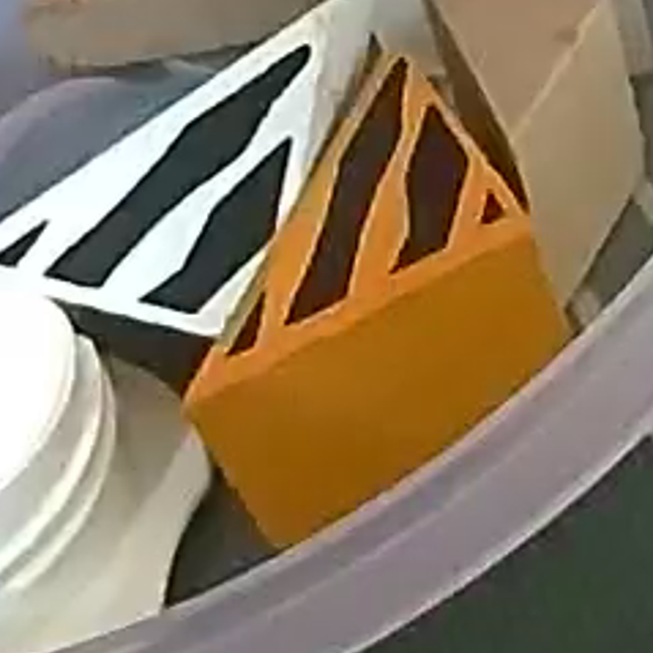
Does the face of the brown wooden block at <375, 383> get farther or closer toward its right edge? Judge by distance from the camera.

Farther

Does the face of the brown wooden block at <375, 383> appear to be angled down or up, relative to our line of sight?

Down

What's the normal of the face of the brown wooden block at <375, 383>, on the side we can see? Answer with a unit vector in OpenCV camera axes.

[0.33, 0.54, -0.77]

